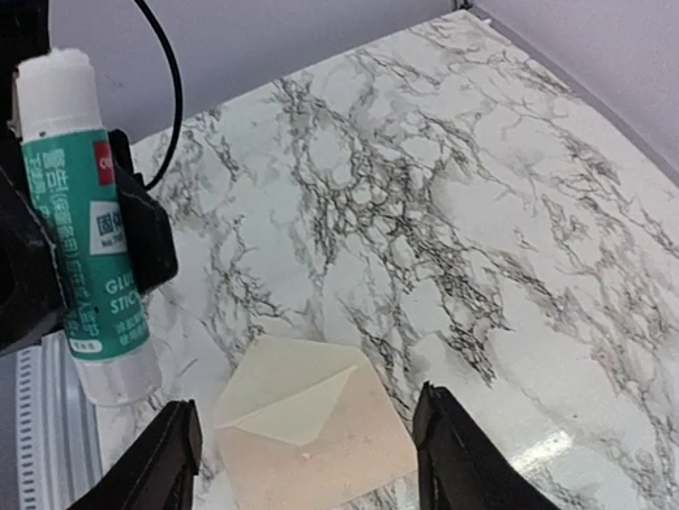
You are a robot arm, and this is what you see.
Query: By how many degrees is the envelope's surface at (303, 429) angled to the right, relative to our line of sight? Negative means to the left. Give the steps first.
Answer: Normal (right, down, forward): [-0.19, -0.53, -0.83]
Result: -15
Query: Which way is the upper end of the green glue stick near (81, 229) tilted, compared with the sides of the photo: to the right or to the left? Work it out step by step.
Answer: Ends: upper (49, 51); lower (134, 401)
Result: left
